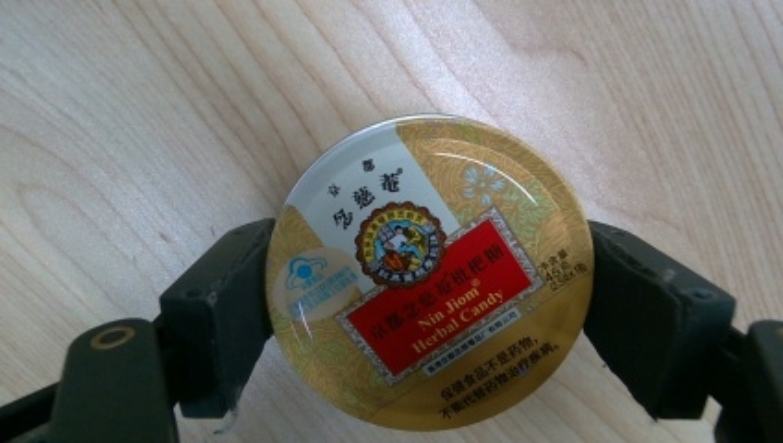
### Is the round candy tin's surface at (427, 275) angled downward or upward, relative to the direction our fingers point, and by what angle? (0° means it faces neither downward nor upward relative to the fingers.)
Upward by 6°

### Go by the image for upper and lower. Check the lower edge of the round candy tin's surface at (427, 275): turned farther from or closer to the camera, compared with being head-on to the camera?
Farther from the camera

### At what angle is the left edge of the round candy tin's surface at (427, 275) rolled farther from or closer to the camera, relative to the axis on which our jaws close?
Closer to the camera by 2°

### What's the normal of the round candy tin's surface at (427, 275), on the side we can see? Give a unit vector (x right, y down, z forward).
[0.04, 0.20, -0.98]

